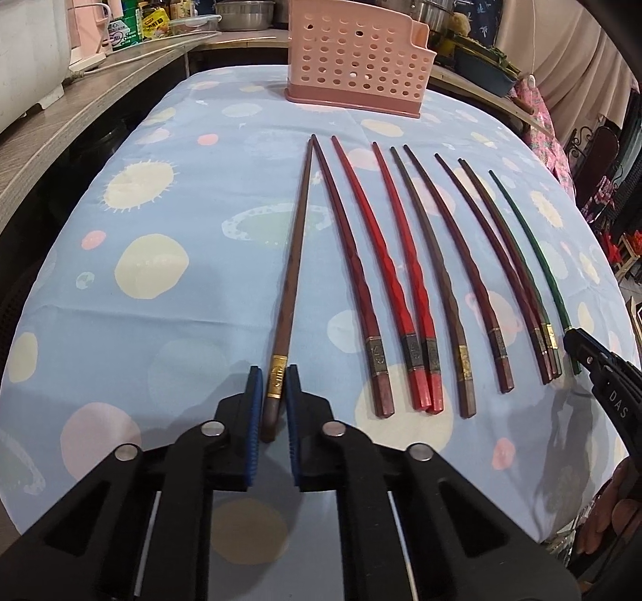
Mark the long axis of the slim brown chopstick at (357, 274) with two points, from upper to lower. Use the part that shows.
(312, 135) and (386, 417)
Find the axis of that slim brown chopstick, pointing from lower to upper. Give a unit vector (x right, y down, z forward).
(-0.15, -0.87, 0.47)
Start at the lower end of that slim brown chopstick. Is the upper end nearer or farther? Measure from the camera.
Farther.
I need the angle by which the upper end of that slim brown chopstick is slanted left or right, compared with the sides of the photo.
15° left.
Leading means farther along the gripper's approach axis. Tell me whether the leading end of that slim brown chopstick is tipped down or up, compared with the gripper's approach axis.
Up.
